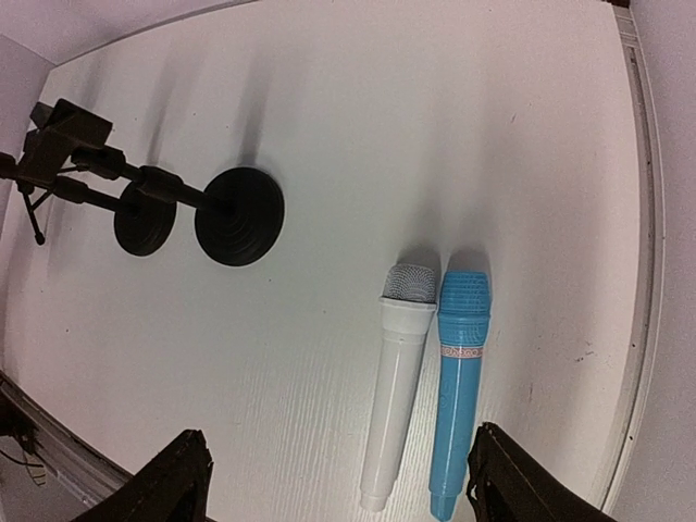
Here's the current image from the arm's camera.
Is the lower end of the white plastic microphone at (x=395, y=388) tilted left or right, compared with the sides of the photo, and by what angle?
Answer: Left by 10°.
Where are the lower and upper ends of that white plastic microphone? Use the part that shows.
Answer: (x=371, y=511) and (x=413, y=265)
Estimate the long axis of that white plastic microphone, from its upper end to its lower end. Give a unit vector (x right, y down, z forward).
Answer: x=-0.12, y=0.99, z=0.03
